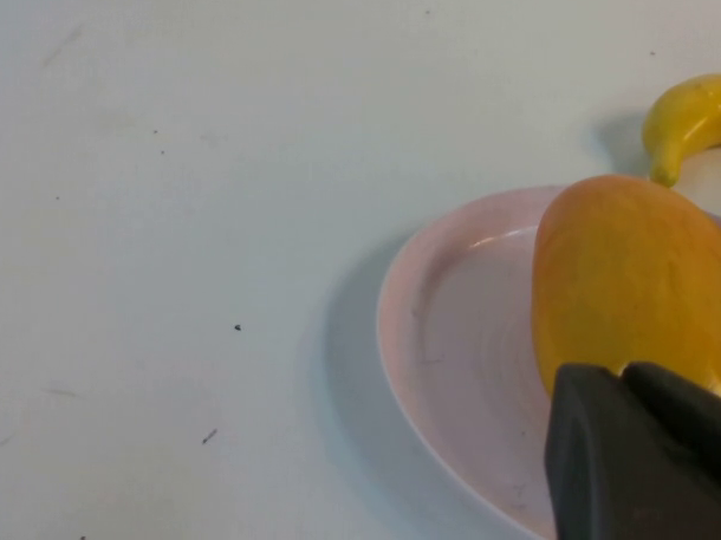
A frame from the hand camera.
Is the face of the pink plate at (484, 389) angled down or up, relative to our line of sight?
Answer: up
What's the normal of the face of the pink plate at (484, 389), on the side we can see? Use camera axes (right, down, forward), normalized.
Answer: x=0.05, y=-0.73, z=-0.69
